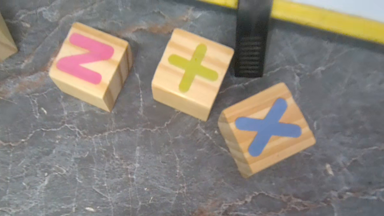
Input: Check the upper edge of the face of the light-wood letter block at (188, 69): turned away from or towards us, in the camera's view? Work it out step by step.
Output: Normal (right, down, forward): [0.04, -0.43, -0.90]
Result: away
